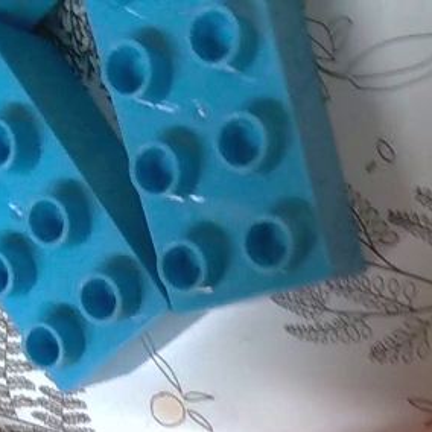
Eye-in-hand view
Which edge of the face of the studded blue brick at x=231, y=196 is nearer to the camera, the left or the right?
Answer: The right edge.
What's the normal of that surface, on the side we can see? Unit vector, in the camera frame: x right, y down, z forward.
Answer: [-0.49, -0.05, -0.87]
